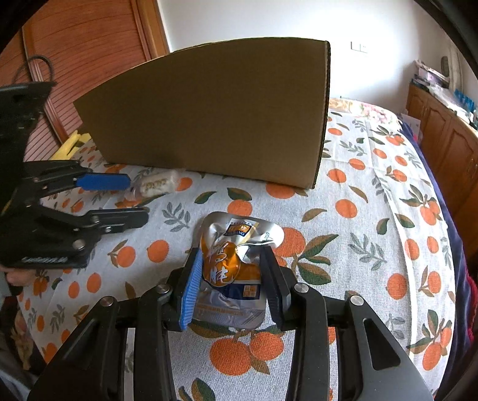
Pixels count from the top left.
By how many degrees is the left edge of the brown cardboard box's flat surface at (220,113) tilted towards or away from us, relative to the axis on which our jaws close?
20° away from us.
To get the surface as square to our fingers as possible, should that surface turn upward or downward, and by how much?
Turn it 40° upward.
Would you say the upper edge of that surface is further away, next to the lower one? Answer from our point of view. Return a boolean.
False
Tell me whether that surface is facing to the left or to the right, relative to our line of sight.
To the left.
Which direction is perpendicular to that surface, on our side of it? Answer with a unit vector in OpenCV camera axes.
[-0.32, 0.76, -0.57]
